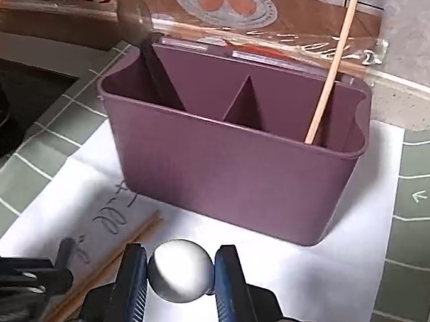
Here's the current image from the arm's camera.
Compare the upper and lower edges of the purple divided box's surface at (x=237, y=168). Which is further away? lower
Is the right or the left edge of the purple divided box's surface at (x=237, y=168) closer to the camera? right
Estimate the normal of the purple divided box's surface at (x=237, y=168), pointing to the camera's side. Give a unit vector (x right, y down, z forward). [-0.35, 0.67, -0.65]
